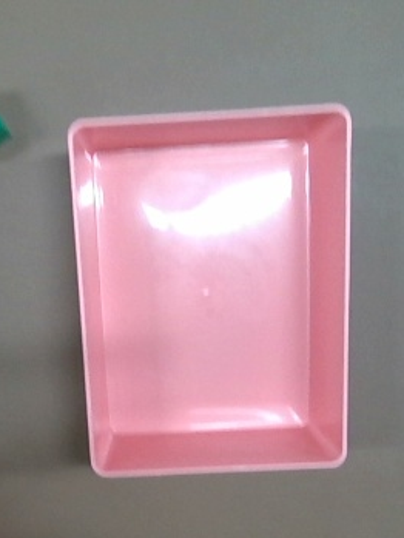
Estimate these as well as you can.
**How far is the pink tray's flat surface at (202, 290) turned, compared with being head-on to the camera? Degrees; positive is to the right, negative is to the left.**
4

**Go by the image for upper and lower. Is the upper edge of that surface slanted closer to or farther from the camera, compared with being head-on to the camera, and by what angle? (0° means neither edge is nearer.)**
5 deg closer to the camera

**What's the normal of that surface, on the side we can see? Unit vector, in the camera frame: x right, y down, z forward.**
[0.06, 0.04, -1.00]

